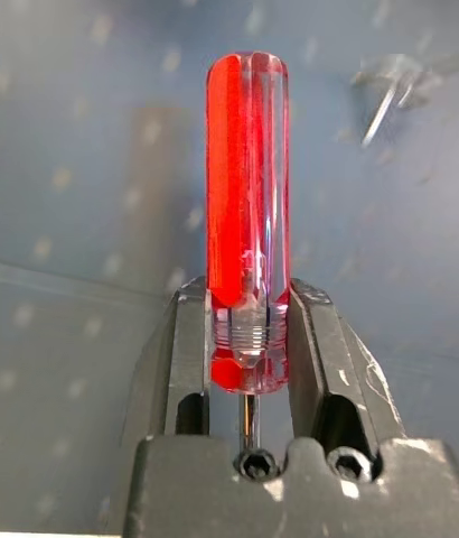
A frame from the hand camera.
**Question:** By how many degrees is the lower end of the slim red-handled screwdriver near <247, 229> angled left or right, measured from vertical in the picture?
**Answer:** 0 degrees

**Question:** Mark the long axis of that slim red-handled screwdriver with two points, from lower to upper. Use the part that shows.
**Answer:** <248, 395> and <245, 53>

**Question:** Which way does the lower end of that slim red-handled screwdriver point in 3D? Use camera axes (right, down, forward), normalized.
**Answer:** (0.01, 1.00, 0.01)

